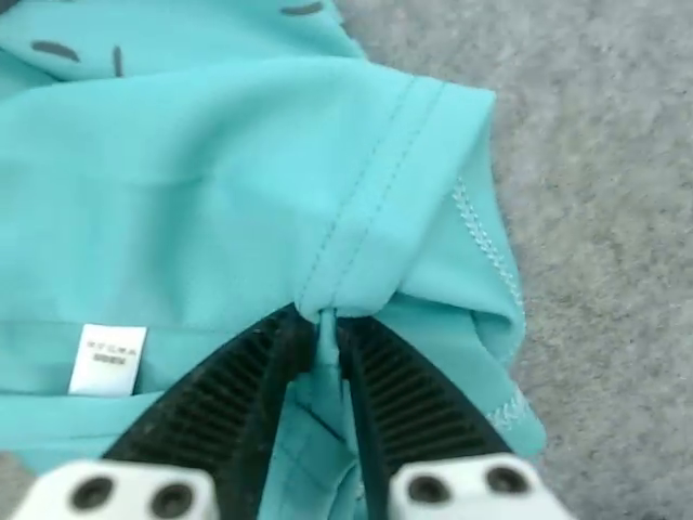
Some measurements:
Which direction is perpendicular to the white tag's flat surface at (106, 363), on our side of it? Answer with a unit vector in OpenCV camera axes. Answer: (0.07, 0.23, -0.97)
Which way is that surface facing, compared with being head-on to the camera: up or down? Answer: down
